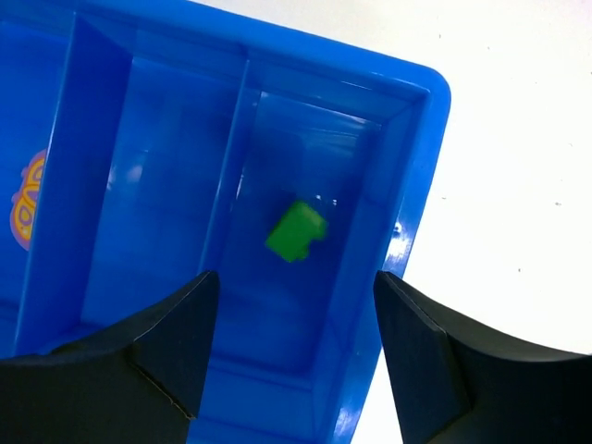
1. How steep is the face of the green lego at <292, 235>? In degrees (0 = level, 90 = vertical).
1°
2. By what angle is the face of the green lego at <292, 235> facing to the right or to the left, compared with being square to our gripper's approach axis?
1° right
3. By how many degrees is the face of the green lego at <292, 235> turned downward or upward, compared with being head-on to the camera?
8° down
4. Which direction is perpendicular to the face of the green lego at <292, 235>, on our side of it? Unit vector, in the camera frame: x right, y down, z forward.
x=0.01, y=0.11, z=-0.99
